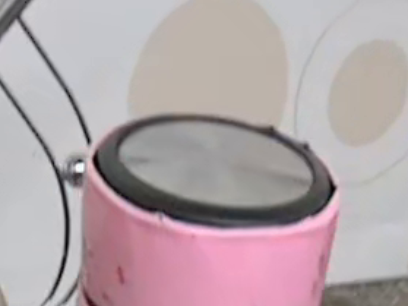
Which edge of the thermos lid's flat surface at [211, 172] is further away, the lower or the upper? upper
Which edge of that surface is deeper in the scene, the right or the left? right
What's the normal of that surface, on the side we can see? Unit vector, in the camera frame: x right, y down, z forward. (0.12, -0.93, -0.35)
